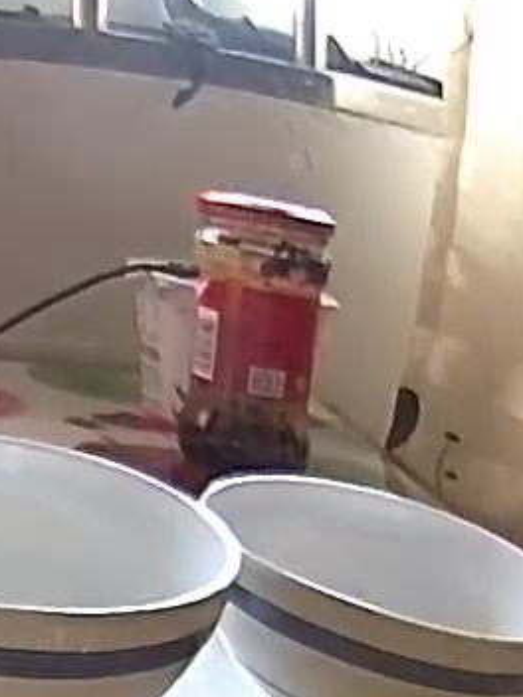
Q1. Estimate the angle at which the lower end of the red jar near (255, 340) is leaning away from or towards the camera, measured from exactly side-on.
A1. away from the camera by 8 deg

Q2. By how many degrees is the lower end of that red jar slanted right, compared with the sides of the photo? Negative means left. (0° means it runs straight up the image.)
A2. -6

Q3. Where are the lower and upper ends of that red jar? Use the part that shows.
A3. (238, 483) and (267, 197)

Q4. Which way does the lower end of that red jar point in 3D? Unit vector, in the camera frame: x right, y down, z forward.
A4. (-0.16, 0.98, 0.15)

